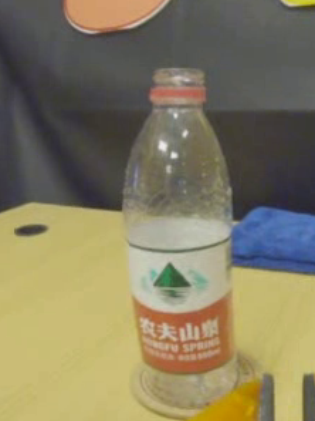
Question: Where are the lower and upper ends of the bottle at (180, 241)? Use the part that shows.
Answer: (192, 413) and (180, 68)

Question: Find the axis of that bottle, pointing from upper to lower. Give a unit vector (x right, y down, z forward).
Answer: x=0.02, y=0.99, z=0.11

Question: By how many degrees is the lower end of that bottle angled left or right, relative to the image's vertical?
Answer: 2 degrees right

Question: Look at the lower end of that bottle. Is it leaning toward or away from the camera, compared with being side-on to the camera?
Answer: Away from the camera

